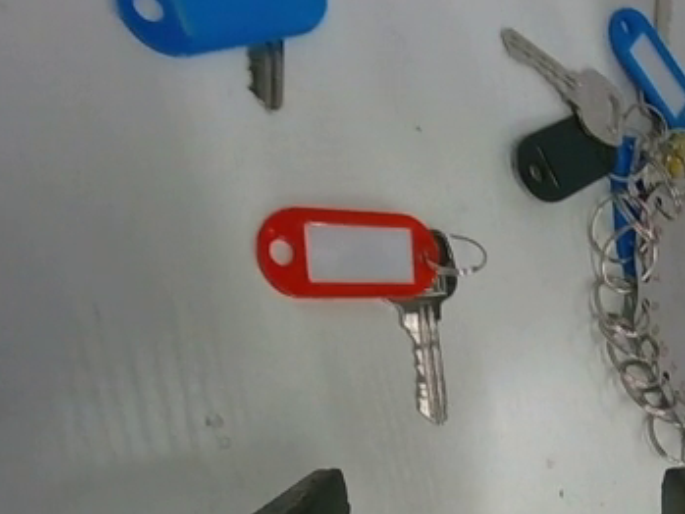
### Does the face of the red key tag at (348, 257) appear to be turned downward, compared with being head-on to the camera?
no

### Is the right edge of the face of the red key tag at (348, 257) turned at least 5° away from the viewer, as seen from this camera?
yes

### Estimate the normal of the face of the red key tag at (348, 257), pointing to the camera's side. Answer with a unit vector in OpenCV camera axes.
(0.44, -0.15, -0.88)

